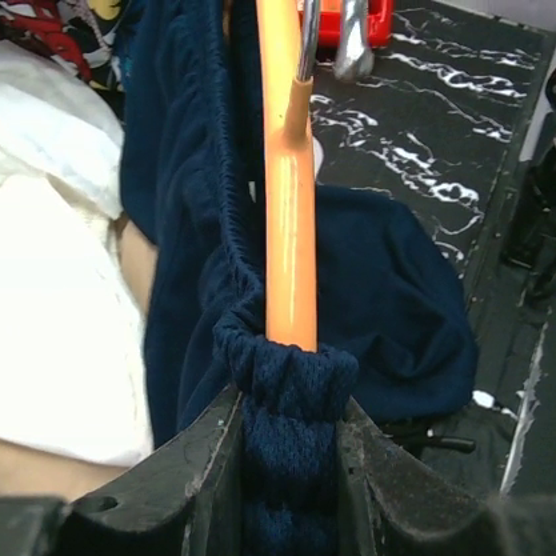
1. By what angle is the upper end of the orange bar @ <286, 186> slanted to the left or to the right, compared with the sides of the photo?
3 deg left
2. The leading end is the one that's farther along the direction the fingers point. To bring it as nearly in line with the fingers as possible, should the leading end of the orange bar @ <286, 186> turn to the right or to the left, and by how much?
turn it 4 deg right
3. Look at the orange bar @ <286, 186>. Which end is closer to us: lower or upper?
lower
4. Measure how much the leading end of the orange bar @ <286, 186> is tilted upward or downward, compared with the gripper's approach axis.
24 deg up
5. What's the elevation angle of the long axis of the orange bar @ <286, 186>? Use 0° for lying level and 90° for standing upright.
11 deg
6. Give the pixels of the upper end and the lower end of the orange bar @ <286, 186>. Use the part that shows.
<276, 0> and <296, 350>
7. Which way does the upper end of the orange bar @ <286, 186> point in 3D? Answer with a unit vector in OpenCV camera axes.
[-0.05, -0.93, 0.35]
